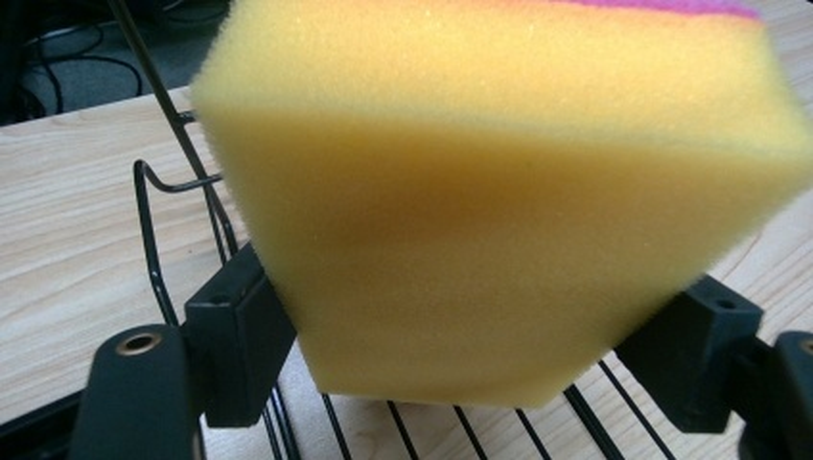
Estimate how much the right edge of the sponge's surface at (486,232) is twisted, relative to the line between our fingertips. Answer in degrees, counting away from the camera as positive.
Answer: -4
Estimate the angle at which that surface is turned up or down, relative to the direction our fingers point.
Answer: Down by 35°
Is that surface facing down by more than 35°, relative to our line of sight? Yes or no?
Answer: Yes
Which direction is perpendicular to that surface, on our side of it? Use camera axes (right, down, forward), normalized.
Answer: [-0.08, 0.79, -0.60]
